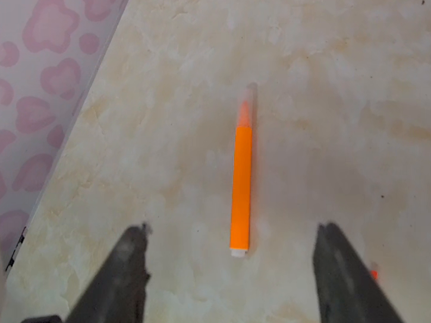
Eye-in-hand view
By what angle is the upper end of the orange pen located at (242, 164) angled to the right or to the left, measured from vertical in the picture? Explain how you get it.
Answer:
Ends: upper (247, 83); lower (238, 256)
Result: 3° right
